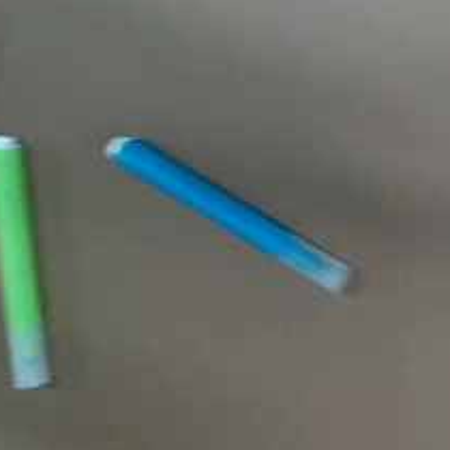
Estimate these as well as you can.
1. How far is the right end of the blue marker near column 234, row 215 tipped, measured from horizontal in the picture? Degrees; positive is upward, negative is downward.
-31
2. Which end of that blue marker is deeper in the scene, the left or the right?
the left end
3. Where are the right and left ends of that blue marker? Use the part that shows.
column 347, row 283 and column 111, row 140
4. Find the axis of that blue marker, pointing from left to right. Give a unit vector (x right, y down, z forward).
x=0.82, y=0.53, z=-0.21
